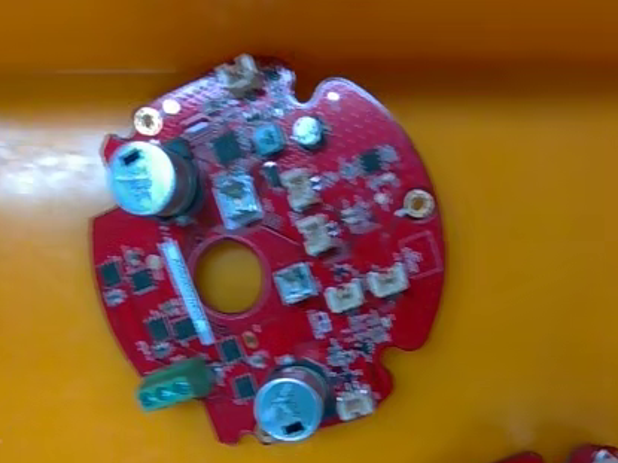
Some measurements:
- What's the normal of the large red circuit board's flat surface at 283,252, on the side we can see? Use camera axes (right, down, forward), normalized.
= (-0.16, 0.00, -0.99)
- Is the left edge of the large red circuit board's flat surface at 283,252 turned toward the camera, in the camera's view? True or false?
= False.
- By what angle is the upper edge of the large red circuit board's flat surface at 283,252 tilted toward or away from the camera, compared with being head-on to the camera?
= Toward by 2°.
